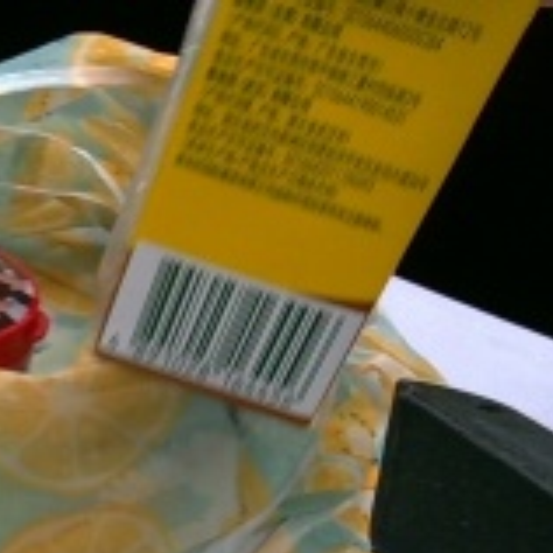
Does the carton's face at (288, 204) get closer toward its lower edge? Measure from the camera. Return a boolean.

False

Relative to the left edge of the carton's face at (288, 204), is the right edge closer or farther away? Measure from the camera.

Farther away.

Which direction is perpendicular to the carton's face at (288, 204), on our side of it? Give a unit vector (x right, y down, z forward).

[0.15, 0.24, -0.96]

